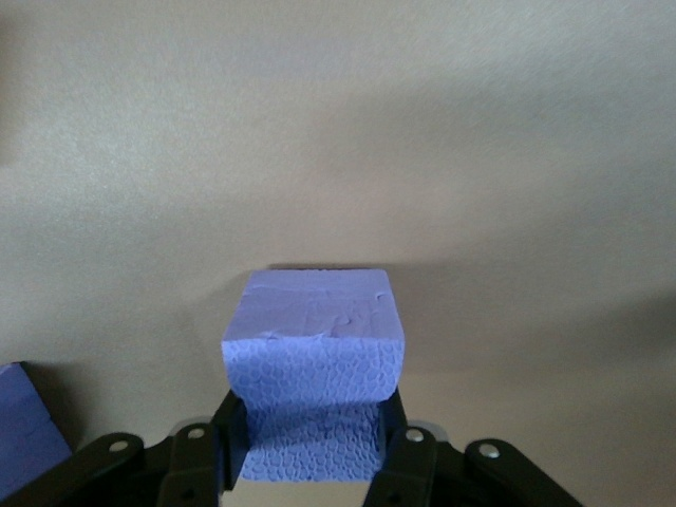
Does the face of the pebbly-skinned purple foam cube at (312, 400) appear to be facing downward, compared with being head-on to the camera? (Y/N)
Y
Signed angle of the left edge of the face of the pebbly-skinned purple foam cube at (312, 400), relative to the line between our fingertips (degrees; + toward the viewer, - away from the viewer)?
1
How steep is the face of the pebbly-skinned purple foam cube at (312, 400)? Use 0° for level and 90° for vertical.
0 degrees
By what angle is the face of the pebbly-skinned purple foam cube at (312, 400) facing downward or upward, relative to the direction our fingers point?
13 degrees downward
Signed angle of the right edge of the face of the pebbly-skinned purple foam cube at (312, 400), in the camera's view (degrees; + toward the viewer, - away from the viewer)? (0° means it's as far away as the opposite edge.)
3
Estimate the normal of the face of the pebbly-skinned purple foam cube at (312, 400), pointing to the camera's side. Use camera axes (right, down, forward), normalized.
(0.00, 0.29, -0.96)
